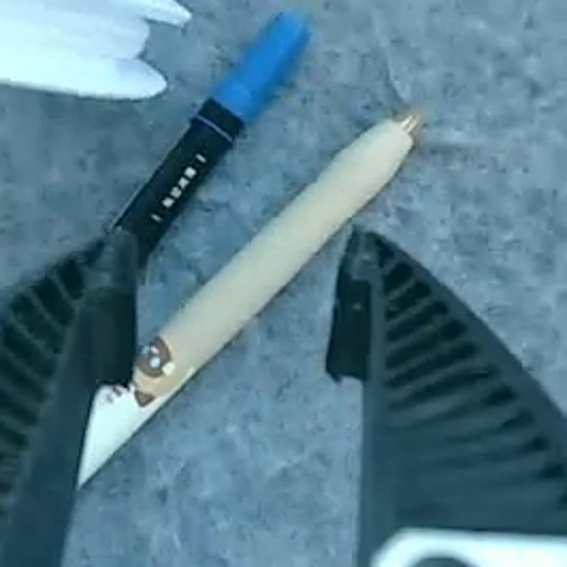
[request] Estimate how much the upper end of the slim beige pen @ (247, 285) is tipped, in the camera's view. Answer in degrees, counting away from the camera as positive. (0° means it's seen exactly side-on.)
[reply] 0
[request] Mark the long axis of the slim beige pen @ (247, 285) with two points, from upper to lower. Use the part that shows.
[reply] (417, 114) and (67, 468)
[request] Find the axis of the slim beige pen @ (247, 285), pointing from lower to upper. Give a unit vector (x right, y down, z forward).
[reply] (0.71, -0.71, 0.03)
